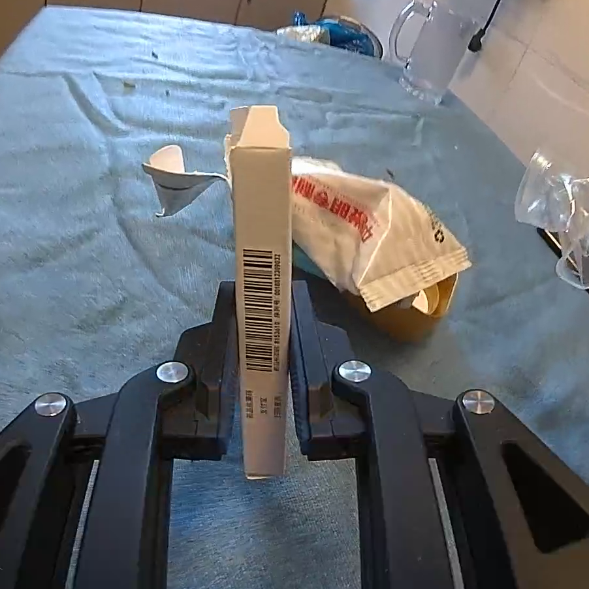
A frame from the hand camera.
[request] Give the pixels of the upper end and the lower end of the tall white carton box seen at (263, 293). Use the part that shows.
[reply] (261, 105) and (265, 478)
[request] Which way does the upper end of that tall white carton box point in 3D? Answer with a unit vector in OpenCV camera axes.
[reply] (0.02, -0.89, -0.46)
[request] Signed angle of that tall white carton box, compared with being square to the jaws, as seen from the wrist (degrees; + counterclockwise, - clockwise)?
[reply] 1
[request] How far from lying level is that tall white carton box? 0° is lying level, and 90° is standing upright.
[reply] 59°
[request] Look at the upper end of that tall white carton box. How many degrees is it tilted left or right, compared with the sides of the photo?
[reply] left by 1°
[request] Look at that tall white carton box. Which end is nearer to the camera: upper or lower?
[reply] the upper end
